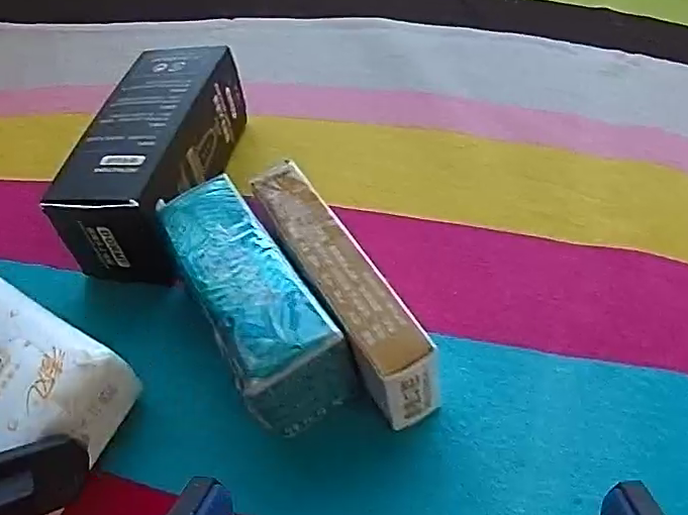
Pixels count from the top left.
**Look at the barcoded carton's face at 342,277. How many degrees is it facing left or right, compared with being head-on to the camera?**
Left by 11 deg

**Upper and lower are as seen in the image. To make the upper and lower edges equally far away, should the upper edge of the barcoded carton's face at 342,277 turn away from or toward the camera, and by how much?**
Turn it toward the camera by 36 deg

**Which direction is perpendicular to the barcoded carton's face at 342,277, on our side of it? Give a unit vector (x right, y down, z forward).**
[-0.15, -0.60, -0.78]

